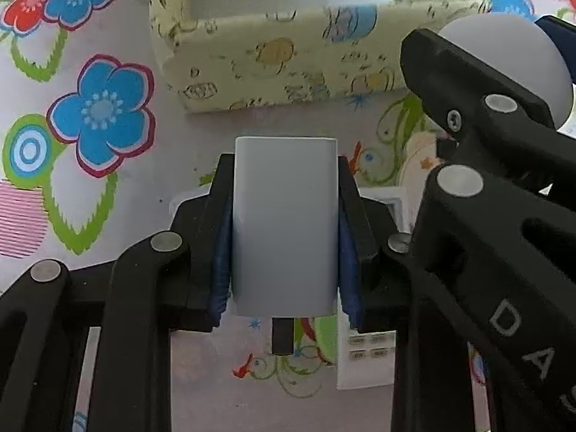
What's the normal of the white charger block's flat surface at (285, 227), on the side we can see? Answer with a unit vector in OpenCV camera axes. [0.03, 0.01, -1.00]
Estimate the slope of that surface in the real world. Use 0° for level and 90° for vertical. 11°
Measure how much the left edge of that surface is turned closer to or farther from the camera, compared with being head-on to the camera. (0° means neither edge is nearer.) Closer to the camera by 1°
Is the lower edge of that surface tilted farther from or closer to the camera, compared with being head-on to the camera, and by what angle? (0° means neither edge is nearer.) Farther from the camera by 2°
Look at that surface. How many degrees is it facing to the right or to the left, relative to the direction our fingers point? To the left by 1°
